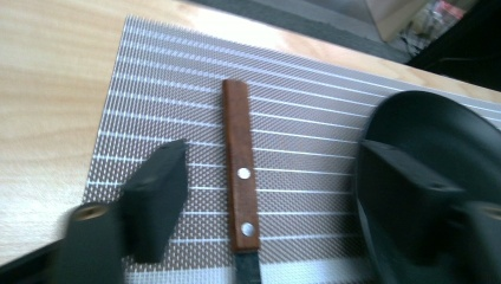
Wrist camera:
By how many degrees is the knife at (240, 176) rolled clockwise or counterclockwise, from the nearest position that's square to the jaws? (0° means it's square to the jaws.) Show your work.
Ends: upper (233, 79); lower (248, 283)
Axis, lower to upper (right, down, forward): [-0.09, -0.90, 0.42]
Fingers: [0.00, -0.32, 0.95]
Result: counterclockwise by 7 degrees
